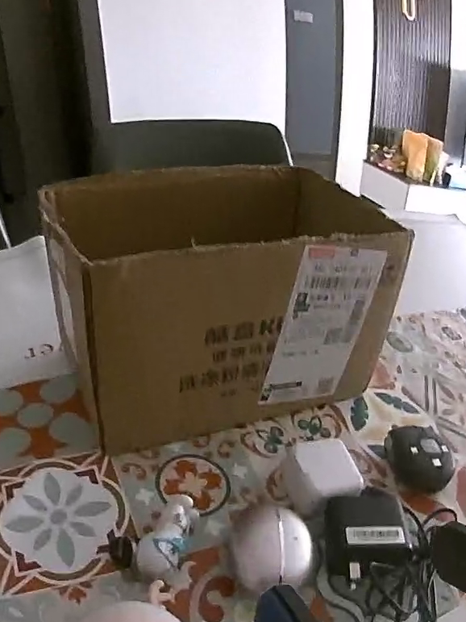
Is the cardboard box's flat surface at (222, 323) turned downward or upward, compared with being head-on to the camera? Down
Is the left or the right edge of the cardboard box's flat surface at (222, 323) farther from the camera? Right
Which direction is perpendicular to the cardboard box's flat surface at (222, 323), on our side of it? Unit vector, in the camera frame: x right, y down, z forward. x=0.45, y=0.52, z=-0.73
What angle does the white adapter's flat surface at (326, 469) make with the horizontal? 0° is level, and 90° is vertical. 4 degrees
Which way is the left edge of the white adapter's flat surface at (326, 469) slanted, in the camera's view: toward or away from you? Toward
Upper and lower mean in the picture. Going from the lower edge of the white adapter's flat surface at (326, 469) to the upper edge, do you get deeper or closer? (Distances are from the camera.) Deeper
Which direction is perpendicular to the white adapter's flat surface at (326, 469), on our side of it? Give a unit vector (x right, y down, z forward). x=0.16, y=-0.83, z=-0.54
